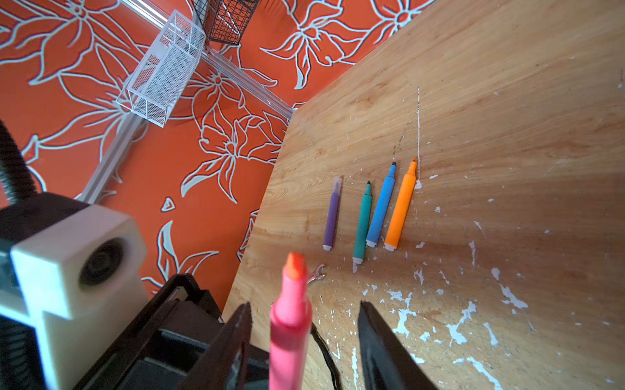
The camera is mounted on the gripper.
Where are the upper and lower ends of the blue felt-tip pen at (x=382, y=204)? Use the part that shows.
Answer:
(x=395, y=162) and (x=370, y=246)
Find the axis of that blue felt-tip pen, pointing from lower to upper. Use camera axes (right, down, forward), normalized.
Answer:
[0.36, -0.92, 0.18]
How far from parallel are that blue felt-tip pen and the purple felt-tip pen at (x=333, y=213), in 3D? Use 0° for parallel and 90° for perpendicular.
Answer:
17°
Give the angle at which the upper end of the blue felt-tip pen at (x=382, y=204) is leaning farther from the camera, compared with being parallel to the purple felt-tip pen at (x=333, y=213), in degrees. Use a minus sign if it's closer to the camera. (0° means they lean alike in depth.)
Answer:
-11
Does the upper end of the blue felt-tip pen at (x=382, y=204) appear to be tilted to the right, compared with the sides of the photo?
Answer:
yes
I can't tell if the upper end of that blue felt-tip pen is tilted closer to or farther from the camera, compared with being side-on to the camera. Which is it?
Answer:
farther from the camera
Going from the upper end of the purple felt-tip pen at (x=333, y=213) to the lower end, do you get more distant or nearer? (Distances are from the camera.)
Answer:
nearer
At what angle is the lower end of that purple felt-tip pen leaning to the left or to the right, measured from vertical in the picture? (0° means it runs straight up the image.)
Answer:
8° to the left
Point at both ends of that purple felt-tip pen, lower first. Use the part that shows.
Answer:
(x=327, y=250) and (x=338, y=176)
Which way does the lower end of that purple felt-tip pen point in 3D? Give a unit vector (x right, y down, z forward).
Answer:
[-0.19, 0.89, -0.42]
